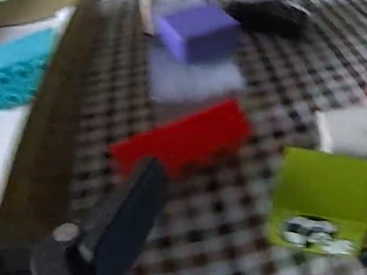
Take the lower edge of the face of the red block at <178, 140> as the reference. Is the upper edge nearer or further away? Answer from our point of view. Further away
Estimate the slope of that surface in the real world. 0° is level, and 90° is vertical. 29°
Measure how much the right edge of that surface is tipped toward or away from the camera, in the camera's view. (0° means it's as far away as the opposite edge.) 3° toward the camera
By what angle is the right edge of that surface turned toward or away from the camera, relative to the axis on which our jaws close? 12° away from the camera
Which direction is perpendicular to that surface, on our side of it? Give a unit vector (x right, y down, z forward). [-0.03, -0.27, -0.96]
